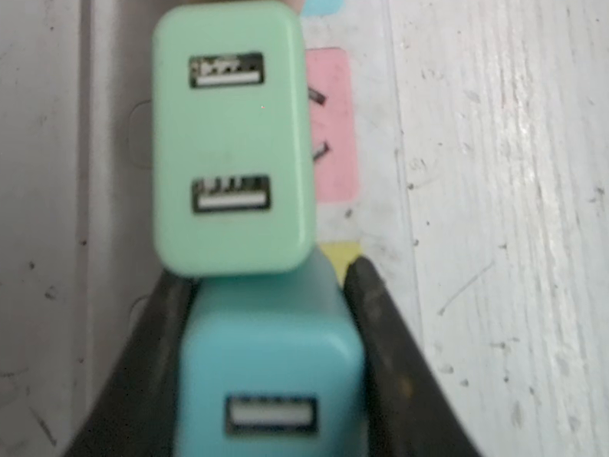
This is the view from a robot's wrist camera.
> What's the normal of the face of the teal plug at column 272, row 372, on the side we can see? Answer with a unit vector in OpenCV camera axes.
[0.04, 0.28, -0.96]
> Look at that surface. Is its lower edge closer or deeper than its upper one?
Deeper.
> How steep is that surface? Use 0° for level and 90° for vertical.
5 degrees.
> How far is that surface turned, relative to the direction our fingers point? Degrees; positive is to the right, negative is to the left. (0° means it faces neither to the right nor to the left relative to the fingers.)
-3
